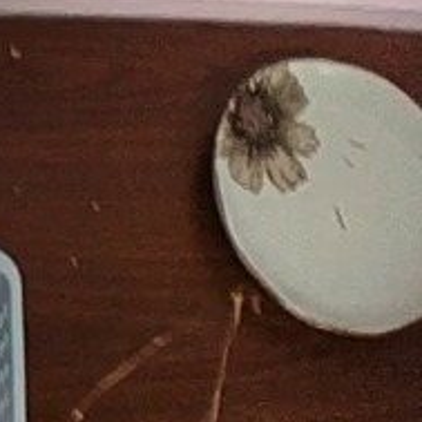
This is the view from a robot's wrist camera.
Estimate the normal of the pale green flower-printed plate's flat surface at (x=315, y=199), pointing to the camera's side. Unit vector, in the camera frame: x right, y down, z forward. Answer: x=0.32, y=-0.44, z=-0.84
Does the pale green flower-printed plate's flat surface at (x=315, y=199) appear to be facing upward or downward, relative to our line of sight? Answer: up
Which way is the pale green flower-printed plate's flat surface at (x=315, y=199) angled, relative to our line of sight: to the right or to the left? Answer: right
